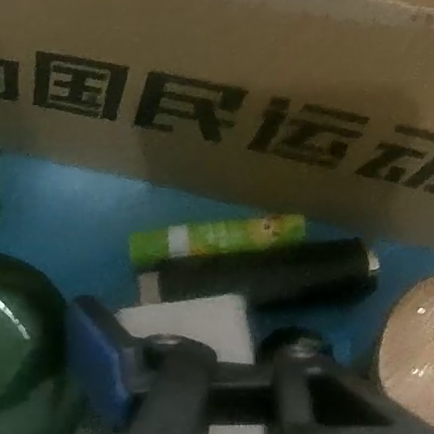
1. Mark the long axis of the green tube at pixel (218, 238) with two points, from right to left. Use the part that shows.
(307, 226) and (128, 249)
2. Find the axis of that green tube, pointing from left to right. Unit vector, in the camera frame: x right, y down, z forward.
[0.99, -0.12, 0.11]
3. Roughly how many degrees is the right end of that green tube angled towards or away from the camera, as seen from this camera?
Away by 6°.
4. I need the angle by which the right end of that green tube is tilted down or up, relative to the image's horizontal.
Up by 7°.
